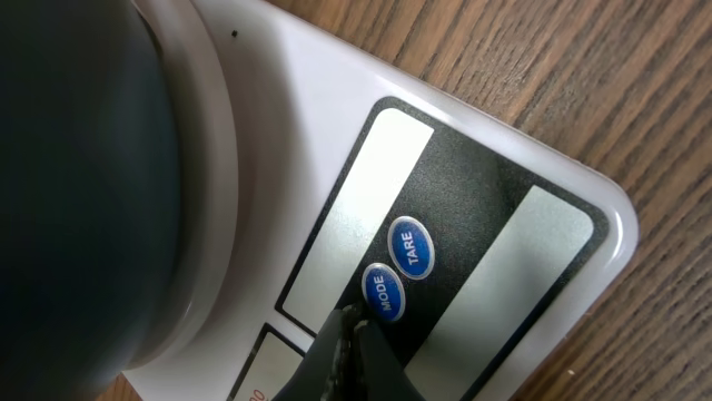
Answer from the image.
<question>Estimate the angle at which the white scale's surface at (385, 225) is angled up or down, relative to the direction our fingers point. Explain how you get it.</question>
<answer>Normal (right, down, forward): [-0.40, 0.12, -0.91]
Fingers: [0.01, -0.44, 0.90]
Result: 18° up</answer>
